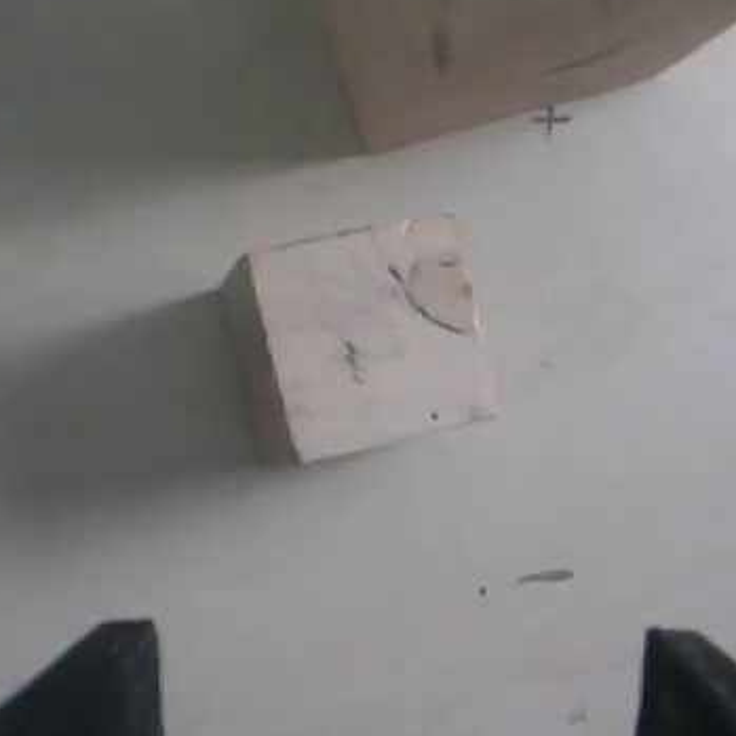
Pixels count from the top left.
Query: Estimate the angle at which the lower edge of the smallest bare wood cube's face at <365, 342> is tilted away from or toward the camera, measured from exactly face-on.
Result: toward by 8°
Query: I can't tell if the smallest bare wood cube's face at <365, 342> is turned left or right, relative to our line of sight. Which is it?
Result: right
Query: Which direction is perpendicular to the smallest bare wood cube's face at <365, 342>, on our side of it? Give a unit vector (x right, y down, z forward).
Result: (0.27, -0.11, -0.96)
